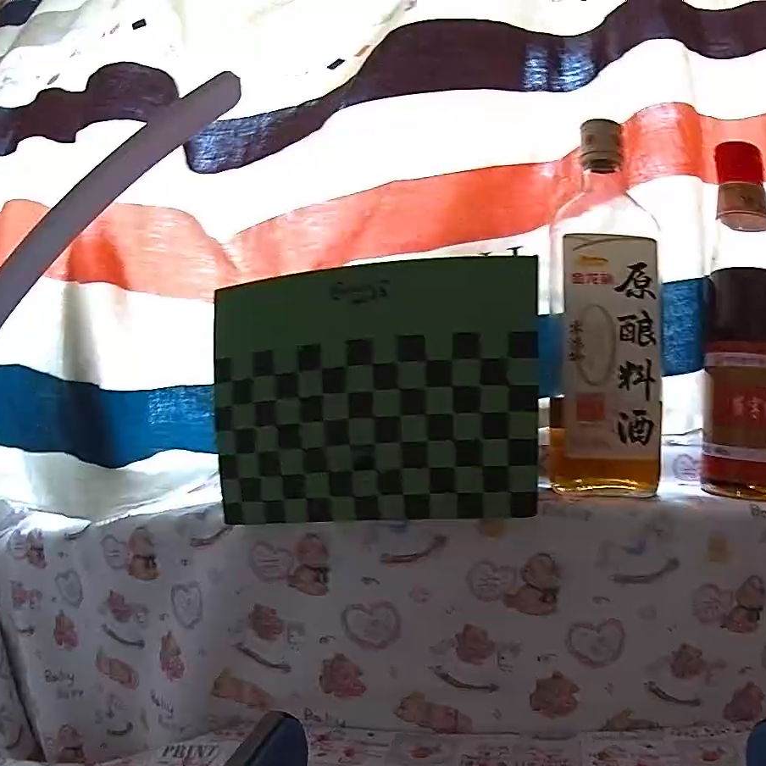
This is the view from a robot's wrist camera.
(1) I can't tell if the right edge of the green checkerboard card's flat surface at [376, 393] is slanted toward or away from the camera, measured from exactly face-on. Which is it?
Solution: toward
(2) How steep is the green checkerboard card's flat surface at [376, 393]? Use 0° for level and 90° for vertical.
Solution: 86 degrees
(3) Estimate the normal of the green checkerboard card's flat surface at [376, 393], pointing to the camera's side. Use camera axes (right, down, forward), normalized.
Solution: [-0.23, -0.01, -0.97]
